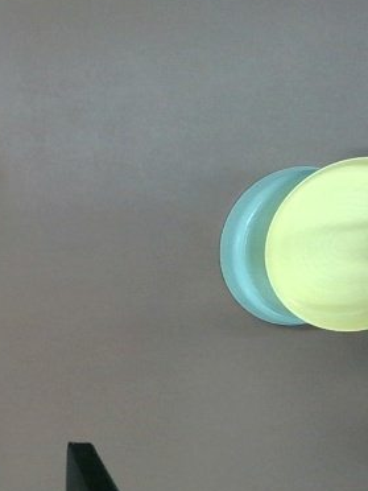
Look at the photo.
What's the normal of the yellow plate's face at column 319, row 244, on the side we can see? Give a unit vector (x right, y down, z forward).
x=0.22, y=0.05, z=-0.97

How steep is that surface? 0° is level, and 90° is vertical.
13°

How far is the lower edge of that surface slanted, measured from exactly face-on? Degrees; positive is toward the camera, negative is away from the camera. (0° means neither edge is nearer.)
-3

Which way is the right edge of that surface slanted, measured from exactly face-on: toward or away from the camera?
away from the camera

